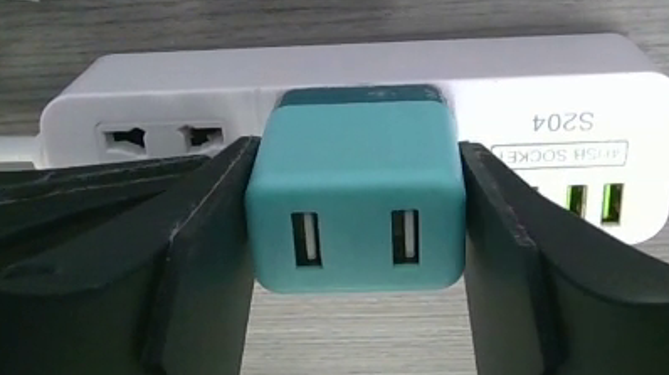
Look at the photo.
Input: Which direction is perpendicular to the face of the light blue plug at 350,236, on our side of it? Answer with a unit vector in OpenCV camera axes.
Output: (-0.12, 0.47, -0.88)
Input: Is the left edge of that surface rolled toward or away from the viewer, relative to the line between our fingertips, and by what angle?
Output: away by 4 degrees
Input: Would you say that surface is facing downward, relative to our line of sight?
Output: yep
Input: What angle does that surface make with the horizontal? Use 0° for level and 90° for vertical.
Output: 4 degrees
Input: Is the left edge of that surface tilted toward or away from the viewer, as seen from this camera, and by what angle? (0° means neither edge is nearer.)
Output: away by 7 degrees
